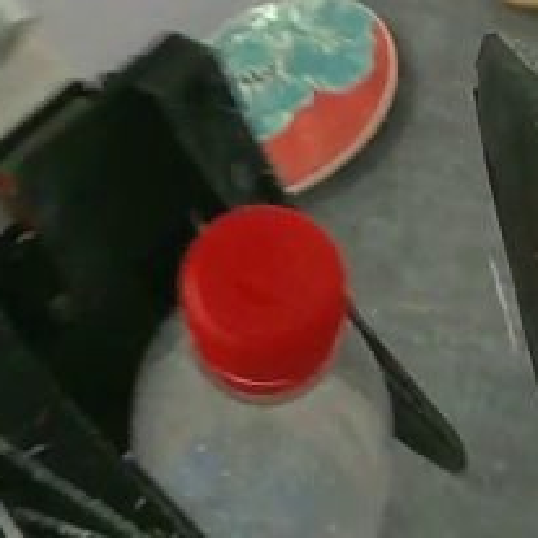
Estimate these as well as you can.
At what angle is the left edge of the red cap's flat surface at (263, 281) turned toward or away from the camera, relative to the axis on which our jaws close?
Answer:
away by 2 degrees
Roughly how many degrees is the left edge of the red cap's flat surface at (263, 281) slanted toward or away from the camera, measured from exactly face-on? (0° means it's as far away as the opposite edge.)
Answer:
away by 1 degree
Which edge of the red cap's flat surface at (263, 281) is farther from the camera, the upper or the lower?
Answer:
upper
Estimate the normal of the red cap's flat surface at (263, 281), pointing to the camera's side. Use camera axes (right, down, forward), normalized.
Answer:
[-0.01, -0.48, -0.87]
